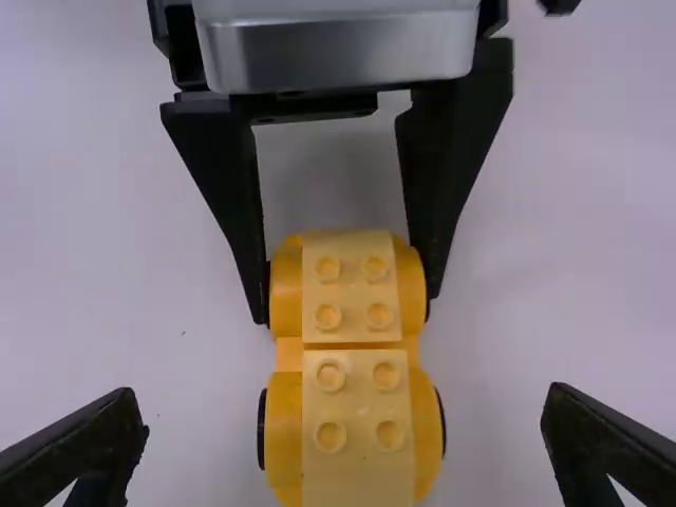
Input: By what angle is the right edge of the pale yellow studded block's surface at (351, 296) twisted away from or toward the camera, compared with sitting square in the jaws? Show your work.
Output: Normal (right, down, forward): [0.01, -0.41, -0.91]
Line between the fingertips: [1.00, -0.01, -0.01]
Result: away by 1 degree
